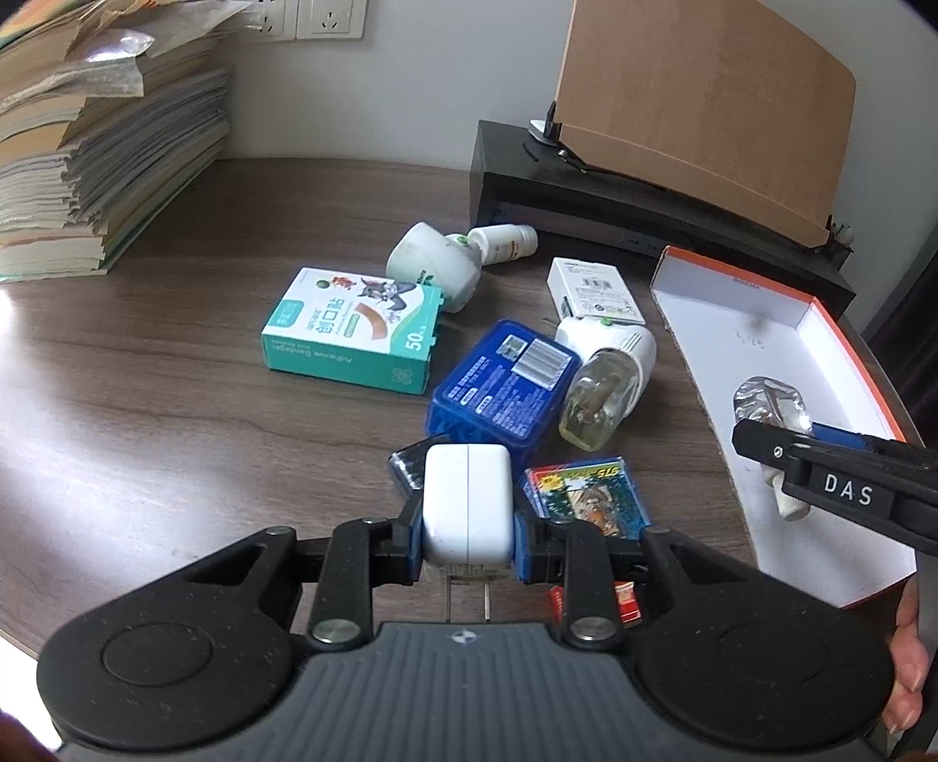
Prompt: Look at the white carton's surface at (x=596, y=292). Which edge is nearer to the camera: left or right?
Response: the left edge

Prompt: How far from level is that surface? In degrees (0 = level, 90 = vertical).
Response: 1°

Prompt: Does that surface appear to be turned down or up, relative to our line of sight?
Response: up

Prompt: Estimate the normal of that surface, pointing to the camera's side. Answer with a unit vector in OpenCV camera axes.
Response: x=0.14, y=-0.66, z=-0.74

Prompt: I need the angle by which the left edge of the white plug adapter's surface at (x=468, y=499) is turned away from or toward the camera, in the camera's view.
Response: away from the camera by 1°

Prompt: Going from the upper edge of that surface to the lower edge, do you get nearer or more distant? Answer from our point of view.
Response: nearer

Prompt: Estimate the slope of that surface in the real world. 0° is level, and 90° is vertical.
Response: 12°

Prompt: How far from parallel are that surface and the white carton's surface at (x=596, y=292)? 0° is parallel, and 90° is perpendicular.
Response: 11°

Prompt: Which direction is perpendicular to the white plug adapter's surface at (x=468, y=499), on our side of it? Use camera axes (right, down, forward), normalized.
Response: x=-0.02, y=-0.60, z=-0.80

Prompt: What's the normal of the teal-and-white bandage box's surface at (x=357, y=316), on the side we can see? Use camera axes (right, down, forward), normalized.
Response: x=0.17, y=-0.66, z=-0.73

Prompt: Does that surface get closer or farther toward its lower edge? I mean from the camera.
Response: closer

